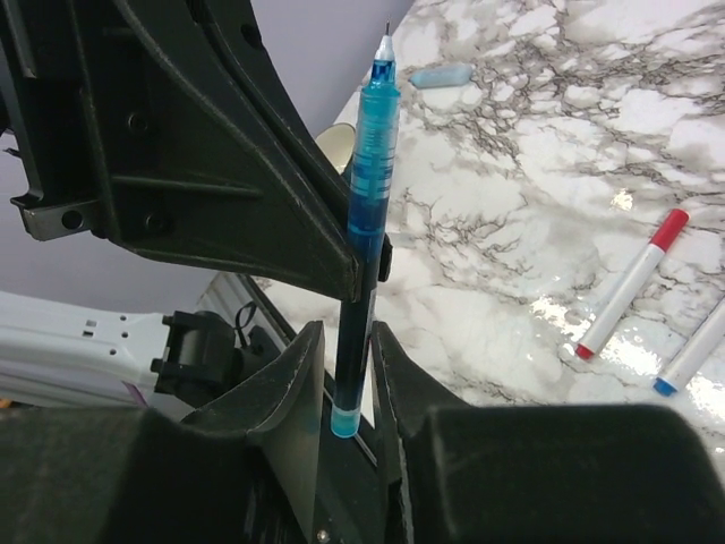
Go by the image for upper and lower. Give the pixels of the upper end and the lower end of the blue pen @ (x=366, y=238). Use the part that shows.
(x=388, y=26) and (x=344, y=437)

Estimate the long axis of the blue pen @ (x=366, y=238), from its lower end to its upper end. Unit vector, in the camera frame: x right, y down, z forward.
x=0.09, y=-0.87, z=-0.49

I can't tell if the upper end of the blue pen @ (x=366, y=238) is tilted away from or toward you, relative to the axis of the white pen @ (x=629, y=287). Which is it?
Toward.

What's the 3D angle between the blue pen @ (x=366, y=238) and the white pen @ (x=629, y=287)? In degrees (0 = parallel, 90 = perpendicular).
38 degrees.

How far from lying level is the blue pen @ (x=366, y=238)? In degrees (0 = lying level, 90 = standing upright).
37 degrees.

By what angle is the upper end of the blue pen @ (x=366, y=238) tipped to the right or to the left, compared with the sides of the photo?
Right by 6 degrees.

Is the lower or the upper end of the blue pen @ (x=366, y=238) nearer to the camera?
Upper.

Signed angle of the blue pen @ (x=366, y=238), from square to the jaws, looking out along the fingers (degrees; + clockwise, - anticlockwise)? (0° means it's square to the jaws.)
6

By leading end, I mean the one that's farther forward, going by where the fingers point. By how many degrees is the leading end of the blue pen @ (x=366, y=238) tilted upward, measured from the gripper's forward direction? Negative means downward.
70

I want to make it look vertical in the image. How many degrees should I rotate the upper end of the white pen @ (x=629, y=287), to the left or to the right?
Turn it left by 34 degrees.

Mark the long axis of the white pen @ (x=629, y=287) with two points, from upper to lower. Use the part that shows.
(x=681, y=210) and (x=580, y=357)

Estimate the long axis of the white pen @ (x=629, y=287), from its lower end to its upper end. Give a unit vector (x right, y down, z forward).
x=0.55, y=-0.83, z=-0.04

